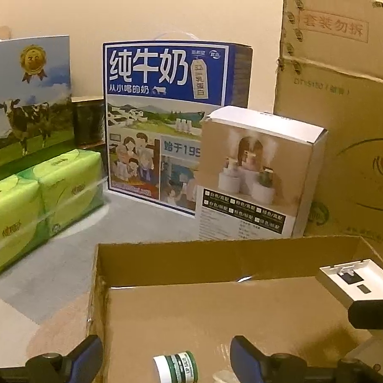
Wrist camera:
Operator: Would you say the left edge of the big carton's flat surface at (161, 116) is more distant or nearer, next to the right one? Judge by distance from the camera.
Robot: More distant.
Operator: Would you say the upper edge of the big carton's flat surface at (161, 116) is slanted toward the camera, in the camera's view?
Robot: Yes.
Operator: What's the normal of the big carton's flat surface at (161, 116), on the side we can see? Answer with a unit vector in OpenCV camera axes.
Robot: [-0.45, 0.34, -0.82]
